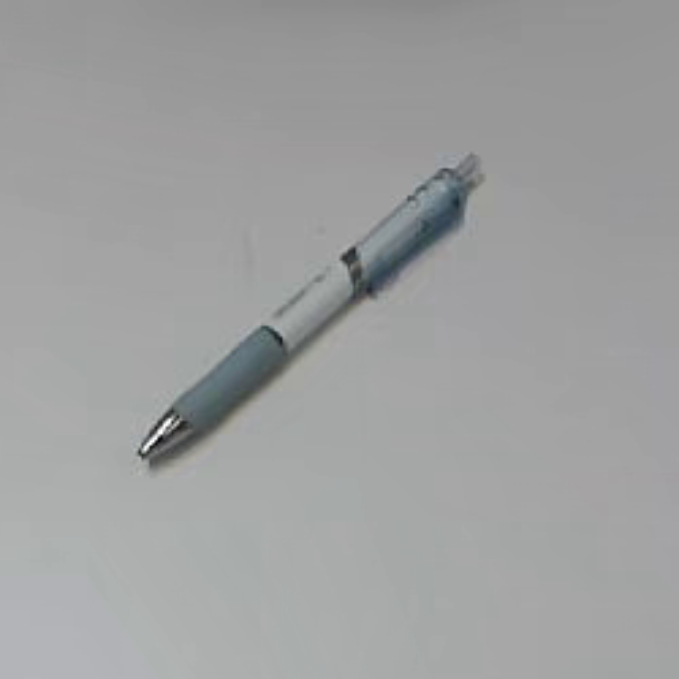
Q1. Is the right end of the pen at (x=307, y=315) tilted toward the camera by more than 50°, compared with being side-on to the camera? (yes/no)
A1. No.

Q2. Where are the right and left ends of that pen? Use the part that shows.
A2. (x=483, y=164) and (x=141, y=456)

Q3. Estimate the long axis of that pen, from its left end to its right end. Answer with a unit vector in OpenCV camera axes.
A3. [0.68, -0.58, 0.45]

